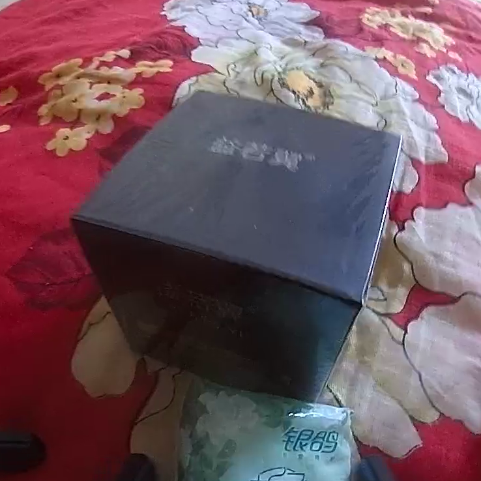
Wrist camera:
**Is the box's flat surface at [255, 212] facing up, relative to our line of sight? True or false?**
true

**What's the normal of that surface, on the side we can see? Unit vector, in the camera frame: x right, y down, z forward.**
[-0.01, -0.66, -0.75]

